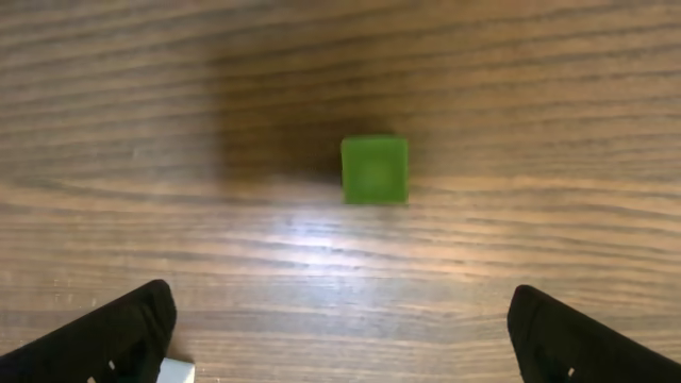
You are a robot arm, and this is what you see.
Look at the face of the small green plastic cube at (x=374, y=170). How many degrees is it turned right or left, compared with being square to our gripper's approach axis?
4° left
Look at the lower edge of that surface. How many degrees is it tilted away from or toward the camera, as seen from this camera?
7° away from the camera
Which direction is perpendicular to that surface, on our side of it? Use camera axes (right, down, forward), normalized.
(-0.08, 0.18, -0.98)
